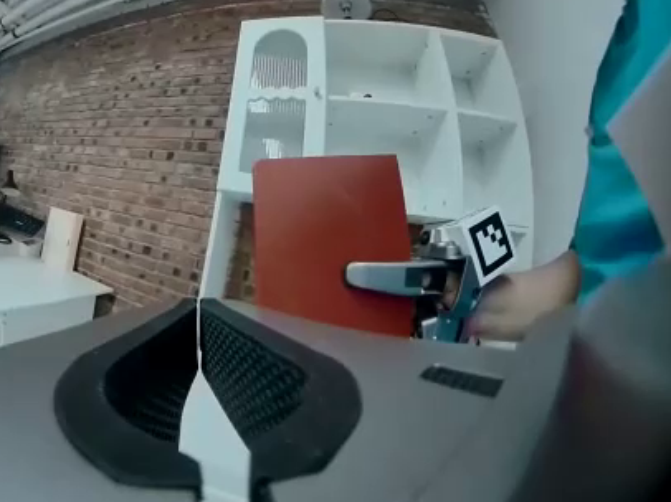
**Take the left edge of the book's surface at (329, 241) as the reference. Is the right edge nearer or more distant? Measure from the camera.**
more distant

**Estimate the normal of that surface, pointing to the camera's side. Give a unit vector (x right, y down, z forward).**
[0.32, 0.01, -0.95]

